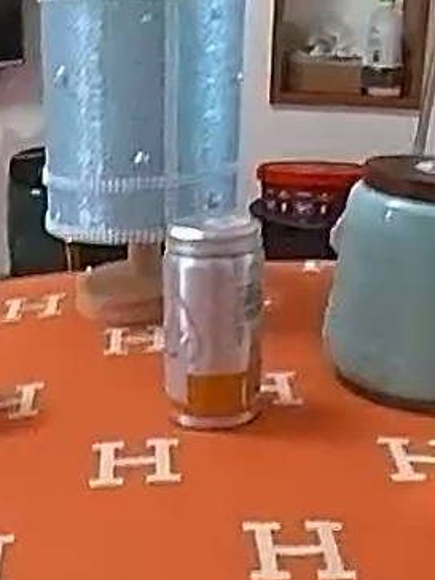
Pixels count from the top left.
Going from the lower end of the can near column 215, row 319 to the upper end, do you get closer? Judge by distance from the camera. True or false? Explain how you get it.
Ends: upper column 217, row 212; lower column 214, row 427
Axis, lower to upper (right, down, forward): x=0.01, y=-0.97, z=-0.24
Result: True
